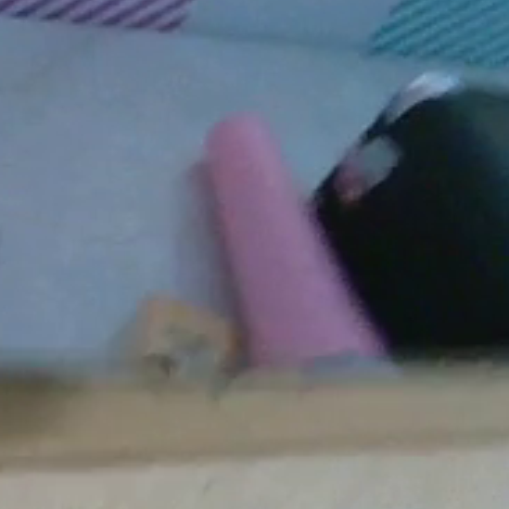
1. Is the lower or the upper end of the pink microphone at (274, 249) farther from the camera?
The upper end.
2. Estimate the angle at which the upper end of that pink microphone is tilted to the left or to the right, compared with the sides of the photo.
22° to the left.
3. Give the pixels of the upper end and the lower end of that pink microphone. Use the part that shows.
(221, 120) and (328, 379)
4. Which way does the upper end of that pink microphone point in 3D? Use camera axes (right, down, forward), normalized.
(-0.22, -0.58, 0.78)
